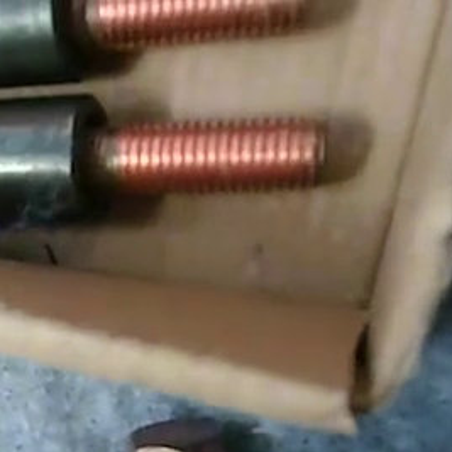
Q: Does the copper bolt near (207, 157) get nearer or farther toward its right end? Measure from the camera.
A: Nearer.
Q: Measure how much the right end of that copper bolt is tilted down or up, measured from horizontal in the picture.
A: 2° up.
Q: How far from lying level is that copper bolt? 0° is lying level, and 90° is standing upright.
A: 1°.
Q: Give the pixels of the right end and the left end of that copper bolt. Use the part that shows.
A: (324, 152) and (95, 162)
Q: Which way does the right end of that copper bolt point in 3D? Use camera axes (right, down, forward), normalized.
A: x=0.99, y=0.01, z=-0.13
